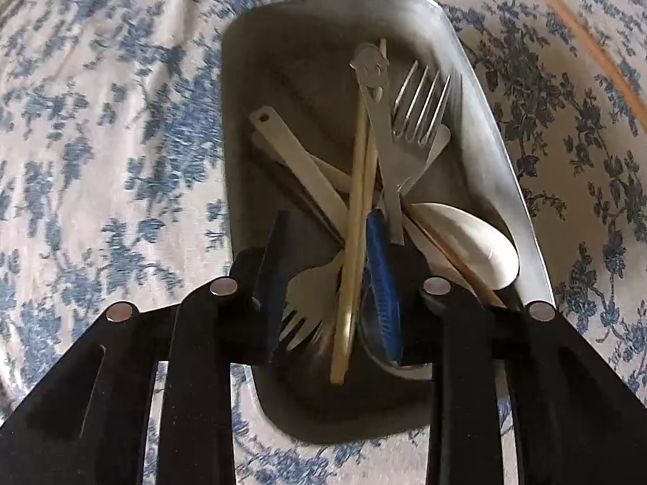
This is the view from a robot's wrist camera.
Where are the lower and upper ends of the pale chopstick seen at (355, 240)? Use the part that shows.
(336, 385) and (369, 93)
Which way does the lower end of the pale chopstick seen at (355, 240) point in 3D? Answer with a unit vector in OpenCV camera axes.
[-0.14, 0.95, -0.28]
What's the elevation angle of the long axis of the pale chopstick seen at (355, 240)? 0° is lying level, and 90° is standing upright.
7°
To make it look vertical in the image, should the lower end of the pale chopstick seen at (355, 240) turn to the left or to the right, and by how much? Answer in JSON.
{"turn": "right", "degrees": 6}
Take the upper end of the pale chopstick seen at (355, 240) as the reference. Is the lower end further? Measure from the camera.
no
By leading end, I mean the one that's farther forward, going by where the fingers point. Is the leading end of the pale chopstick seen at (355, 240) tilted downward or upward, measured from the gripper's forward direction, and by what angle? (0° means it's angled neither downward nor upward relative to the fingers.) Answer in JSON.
{"direction": "up", "degrees": 40}
